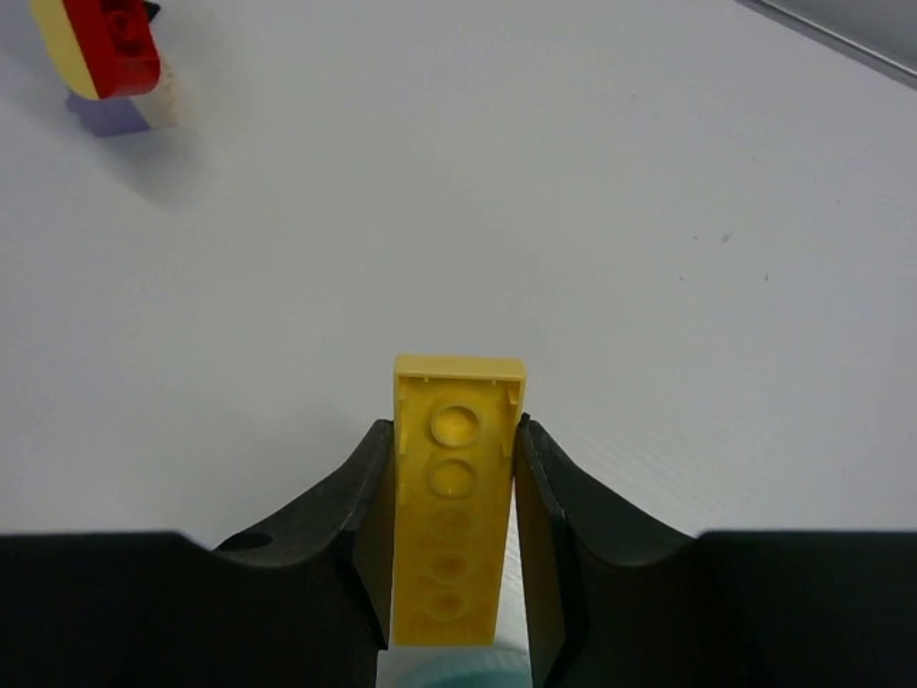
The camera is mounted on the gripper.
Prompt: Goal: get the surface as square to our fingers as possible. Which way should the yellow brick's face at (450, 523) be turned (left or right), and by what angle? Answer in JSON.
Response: {"turn": "left", "degrees": 3}

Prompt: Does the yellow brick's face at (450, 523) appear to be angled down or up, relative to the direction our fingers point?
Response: Up.

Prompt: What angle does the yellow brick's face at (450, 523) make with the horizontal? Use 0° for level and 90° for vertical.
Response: 43°.

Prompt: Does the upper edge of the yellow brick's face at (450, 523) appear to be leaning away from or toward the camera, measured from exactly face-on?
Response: Toward.

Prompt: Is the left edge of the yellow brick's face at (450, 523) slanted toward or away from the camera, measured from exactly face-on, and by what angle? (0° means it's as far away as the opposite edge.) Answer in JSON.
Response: {"direction": "toward", "degrees": 2}

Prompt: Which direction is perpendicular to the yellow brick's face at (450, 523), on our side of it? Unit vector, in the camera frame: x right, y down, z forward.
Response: [0.04, 0.38, -0.92]

